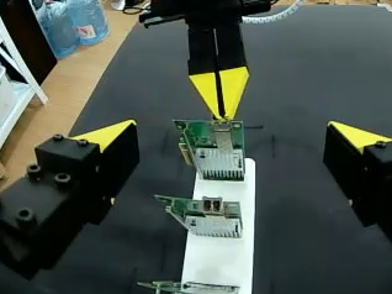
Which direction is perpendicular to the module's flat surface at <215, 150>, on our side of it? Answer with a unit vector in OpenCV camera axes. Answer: [-0.17, 0.85, -0.50]
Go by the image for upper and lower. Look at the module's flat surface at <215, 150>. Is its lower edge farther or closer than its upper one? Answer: farther
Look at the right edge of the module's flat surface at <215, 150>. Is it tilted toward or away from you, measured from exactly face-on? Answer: toward
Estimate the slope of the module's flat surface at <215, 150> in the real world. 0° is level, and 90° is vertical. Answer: 87°
